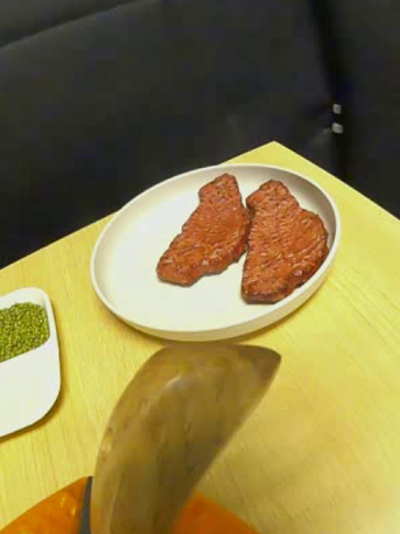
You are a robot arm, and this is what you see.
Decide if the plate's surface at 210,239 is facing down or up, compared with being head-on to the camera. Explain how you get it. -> Normal (right, down, forward): x=-0.42, y=-0.62, z=-0.66
Result: up
